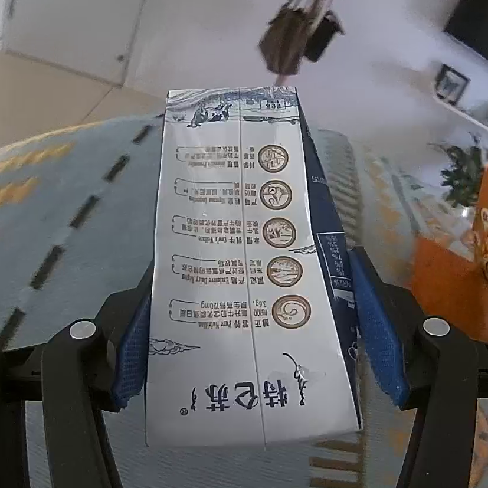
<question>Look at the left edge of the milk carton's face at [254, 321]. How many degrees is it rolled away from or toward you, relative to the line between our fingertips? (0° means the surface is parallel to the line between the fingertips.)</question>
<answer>Toward by 6 degrees</answer>
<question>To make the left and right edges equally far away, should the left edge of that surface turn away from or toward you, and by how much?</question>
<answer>Turn it away from me by 6 degrees</answer>
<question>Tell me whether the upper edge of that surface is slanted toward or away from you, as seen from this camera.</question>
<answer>Away</answer>
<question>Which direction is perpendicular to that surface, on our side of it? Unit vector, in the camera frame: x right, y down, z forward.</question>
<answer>[0.08, -0.44, -0.90]</answer>
